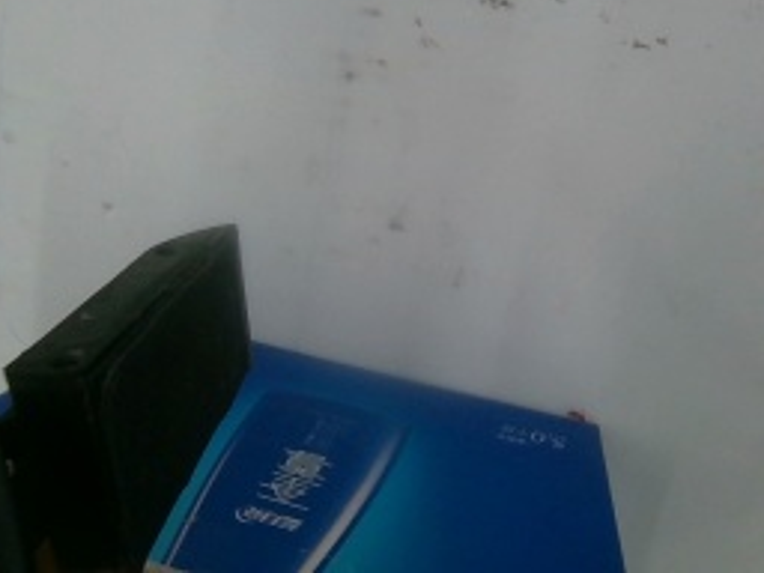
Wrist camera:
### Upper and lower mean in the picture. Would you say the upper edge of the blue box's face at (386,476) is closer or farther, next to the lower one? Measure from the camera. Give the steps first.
Normal (right, down, forward): [0.14, -0.92, -0.36]
Result: Farther.

